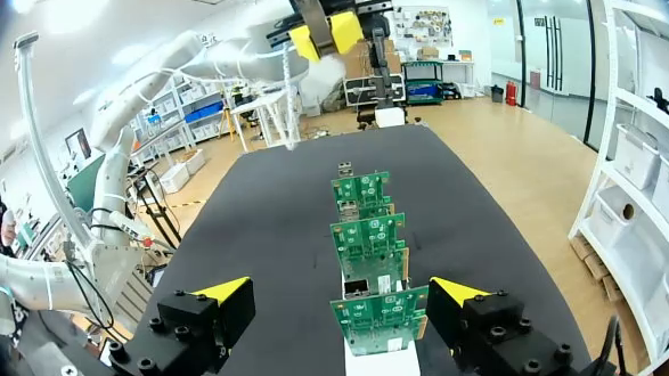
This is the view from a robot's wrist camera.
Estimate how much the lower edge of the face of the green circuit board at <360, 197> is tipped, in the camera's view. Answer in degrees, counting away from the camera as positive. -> 33
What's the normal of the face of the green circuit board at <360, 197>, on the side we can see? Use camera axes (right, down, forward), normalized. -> [-0.02, 0.51, -0.86]
